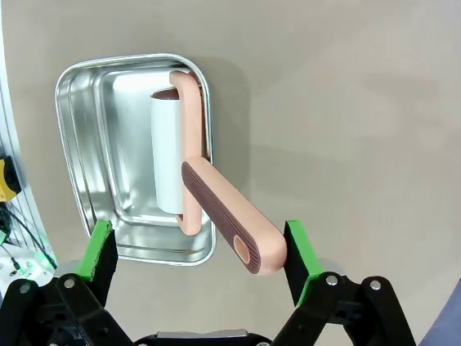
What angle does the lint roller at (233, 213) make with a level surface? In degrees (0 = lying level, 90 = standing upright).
61 deg.
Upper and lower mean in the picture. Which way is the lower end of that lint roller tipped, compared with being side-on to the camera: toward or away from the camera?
Toward the camera.
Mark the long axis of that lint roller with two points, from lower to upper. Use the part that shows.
(281, 267) and (185, 159)
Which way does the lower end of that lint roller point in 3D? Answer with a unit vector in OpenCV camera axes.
[0.41, 0.36, -0.84]
